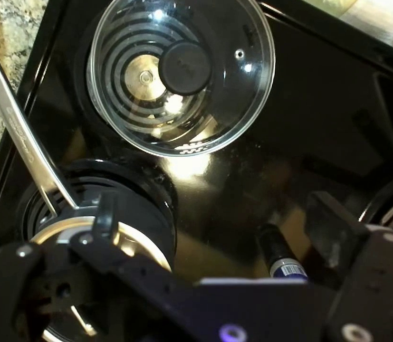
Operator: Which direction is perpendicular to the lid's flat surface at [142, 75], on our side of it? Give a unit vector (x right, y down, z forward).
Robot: x=0.06, y=0.33, z=-0.94
